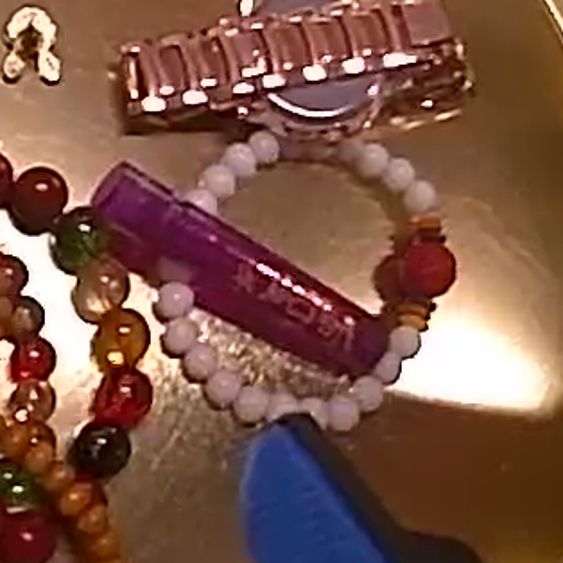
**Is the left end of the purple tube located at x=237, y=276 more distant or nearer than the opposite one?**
Nearer.

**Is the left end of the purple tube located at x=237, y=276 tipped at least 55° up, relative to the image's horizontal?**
No.

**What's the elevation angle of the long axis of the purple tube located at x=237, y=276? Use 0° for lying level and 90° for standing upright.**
7°.

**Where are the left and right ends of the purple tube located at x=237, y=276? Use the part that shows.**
x=94, y=192 and x=379, y=361

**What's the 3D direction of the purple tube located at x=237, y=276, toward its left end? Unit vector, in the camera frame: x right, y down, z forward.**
[-0.81, -0.48, -0.34]

